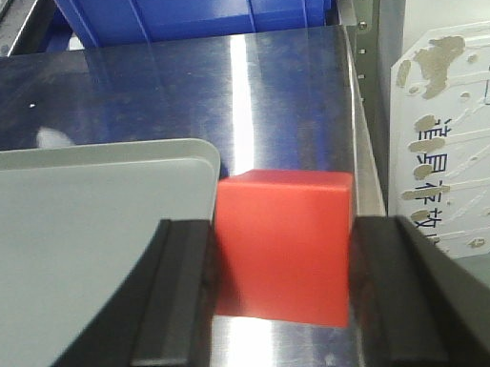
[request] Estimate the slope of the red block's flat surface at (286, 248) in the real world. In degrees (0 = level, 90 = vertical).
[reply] 53 degrees.
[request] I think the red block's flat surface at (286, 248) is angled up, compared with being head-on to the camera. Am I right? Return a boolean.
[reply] False
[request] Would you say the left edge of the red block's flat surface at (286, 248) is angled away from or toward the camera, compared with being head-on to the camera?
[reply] Away.
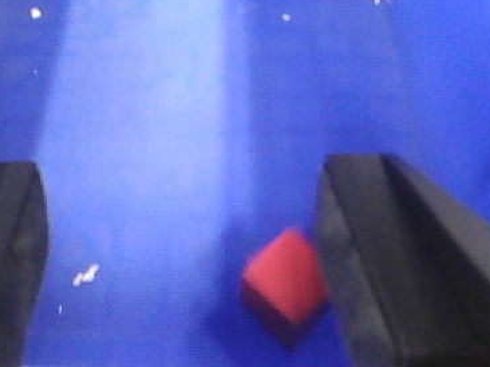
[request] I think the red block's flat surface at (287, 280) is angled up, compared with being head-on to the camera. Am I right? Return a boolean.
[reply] True
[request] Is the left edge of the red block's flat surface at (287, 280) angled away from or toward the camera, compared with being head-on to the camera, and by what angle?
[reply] Toward by 7 degrees.
